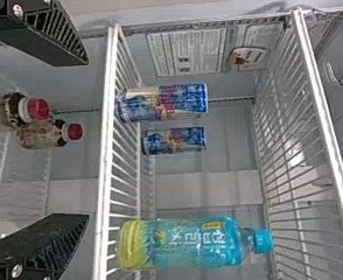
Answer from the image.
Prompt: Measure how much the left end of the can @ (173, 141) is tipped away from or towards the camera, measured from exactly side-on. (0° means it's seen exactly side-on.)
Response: 4° away

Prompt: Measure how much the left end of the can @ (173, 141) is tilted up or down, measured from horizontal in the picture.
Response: 4° down

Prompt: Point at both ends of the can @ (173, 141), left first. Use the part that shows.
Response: (141, 143) and (204, 139)

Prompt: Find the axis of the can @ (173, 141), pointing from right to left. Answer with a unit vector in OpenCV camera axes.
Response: (-0.99, 0.06, 0.08)

